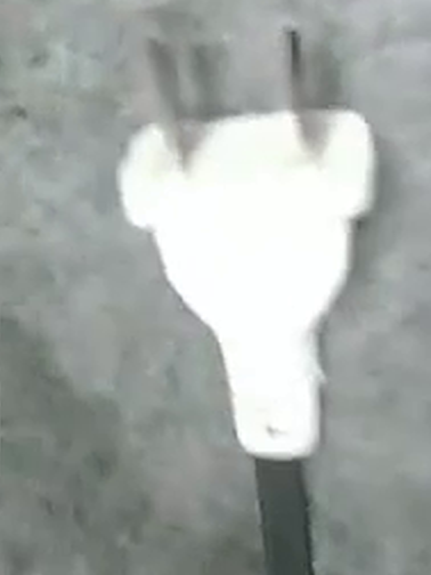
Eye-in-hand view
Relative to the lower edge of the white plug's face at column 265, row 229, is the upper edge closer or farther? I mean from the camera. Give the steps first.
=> Normal (right, down, forward): (-0.06, 0.47, -0.88)
Result: Closer.
